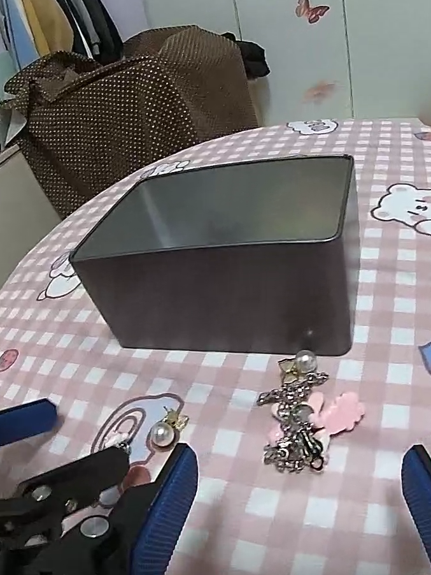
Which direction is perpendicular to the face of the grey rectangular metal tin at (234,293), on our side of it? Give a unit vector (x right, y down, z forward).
(-0.31, 0.65, -0.70)
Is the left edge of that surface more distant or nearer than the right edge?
More distant.
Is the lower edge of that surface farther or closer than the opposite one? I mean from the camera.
Farther.
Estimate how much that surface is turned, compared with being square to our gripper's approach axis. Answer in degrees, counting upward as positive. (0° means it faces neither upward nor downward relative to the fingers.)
-35
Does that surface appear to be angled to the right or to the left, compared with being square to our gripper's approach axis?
To the left.
